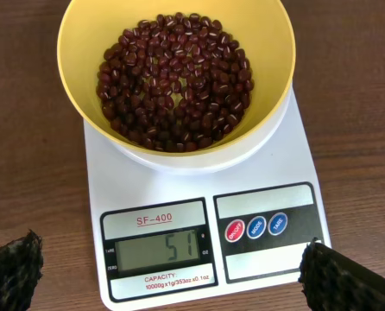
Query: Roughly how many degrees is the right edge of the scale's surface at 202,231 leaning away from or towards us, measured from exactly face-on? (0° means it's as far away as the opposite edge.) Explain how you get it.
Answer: Normal (right, down, forward): (0.10, -0.15, -0.98)
Result: 8 degrees away from us
